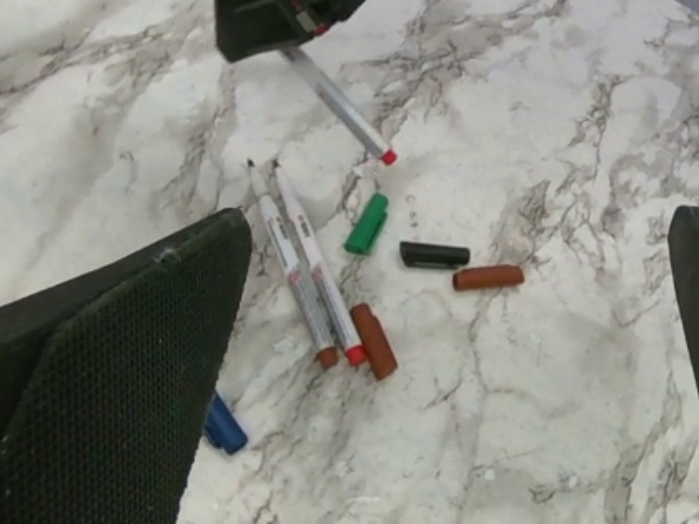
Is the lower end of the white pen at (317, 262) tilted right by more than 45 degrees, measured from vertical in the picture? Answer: no
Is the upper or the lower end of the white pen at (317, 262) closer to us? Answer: lower
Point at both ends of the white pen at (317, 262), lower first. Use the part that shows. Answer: (359, 364) and (275, 162)
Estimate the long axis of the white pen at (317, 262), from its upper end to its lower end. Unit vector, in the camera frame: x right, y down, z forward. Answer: [0.37, 0.83, -0.43]
